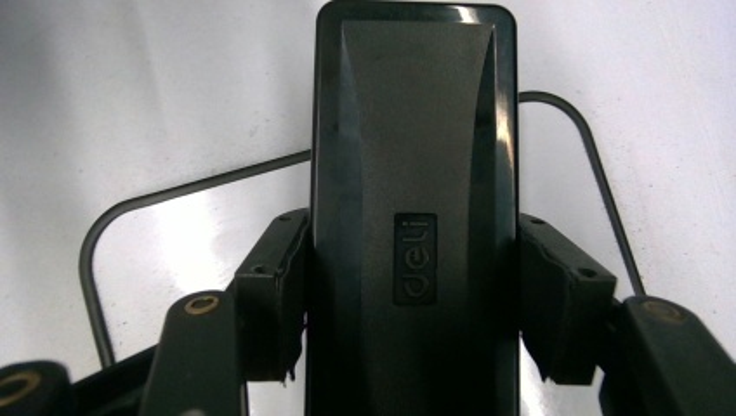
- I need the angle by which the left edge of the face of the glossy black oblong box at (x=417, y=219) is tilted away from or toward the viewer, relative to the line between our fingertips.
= 0 degrees
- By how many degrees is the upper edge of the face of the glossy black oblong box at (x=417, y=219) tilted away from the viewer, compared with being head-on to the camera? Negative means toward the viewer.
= 3
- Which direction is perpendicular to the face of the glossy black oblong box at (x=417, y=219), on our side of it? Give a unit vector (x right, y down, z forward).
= [0.00, -0.08, -1.00]
